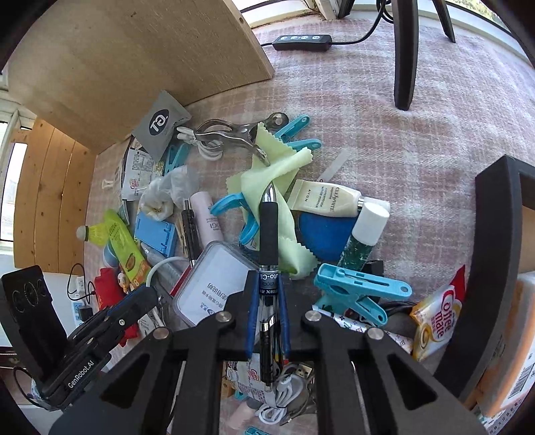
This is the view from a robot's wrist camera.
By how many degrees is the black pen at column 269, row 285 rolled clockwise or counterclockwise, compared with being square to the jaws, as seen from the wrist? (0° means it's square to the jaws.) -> 1° counterclockwise
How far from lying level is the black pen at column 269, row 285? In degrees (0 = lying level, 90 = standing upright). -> 1°
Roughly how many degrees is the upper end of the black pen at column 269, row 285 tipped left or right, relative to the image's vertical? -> 1° left
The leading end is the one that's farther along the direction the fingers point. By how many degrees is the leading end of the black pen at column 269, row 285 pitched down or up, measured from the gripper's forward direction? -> 68° up
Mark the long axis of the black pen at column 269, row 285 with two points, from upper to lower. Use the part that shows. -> column 268, row 182 and column 270, row 386
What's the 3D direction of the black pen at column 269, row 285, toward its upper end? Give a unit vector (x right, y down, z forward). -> [-0.01, -0.99, 0.15]
